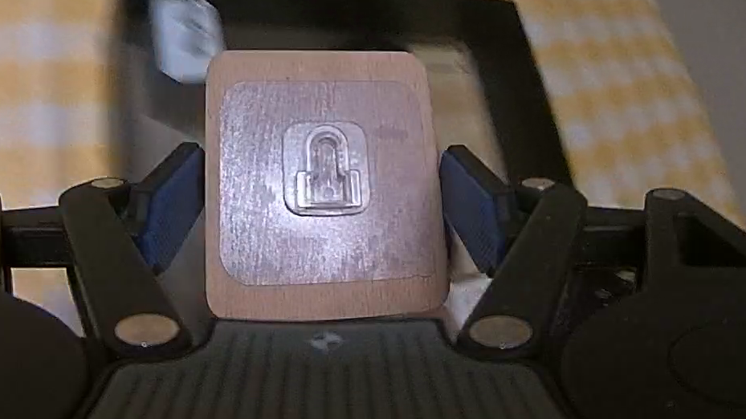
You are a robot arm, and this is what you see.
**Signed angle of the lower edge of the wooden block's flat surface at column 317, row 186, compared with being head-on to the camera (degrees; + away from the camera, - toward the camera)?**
-11

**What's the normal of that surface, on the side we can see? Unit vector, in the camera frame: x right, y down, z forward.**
x=0.14, y=-0.15, z=-0.98

